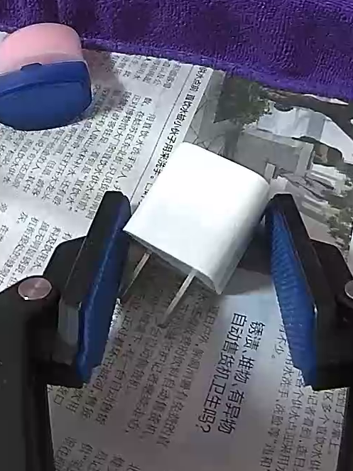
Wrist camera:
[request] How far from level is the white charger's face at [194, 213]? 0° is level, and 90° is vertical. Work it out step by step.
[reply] Normal (right, down, forward): (-0.09, -0.25, -0.96)
Up: (-0.03, -0.38, -0.92)
Result: 9°
